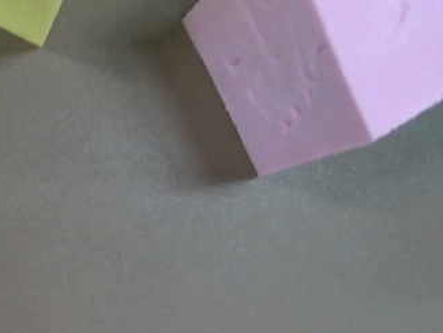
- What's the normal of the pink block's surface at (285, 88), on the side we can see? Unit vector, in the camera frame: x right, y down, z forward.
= x=-0.80, y=0.43, z=-0.42
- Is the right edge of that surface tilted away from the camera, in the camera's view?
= no
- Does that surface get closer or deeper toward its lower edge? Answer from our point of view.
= deeper
